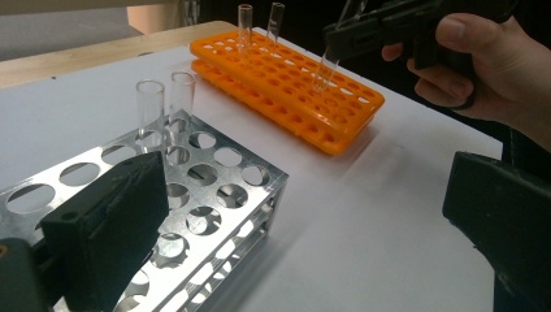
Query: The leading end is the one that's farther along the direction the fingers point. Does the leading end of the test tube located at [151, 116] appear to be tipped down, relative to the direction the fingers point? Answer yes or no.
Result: Yes
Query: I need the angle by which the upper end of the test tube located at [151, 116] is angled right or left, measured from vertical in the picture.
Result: 1 degree left
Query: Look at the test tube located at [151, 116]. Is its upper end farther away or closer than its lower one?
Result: Closer
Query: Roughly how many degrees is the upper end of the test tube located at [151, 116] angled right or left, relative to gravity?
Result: 4 degrees right
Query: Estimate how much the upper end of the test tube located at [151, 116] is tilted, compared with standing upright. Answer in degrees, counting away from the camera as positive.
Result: -6
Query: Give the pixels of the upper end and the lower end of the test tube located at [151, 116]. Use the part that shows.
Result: [150, 80] and [151, 151]
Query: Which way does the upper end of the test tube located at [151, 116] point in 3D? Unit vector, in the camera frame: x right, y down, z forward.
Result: x=0.30, y=-0.66, z=-0.69
